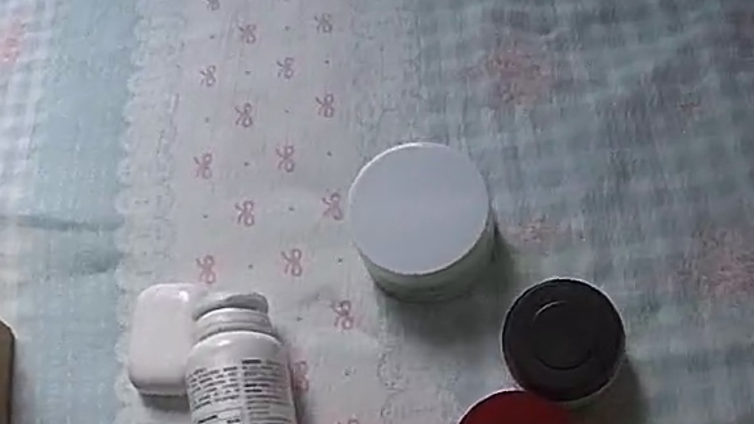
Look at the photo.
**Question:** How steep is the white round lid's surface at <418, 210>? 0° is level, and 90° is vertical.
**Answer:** 2°.

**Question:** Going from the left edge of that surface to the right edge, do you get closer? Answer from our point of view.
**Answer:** Yes.

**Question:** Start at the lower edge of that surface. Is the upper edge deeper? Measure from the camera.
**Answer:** Yes.

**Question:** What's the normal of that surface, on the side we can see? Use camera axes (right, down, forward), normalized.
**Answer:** x=-0.19, y=-0.41, z=-0.89

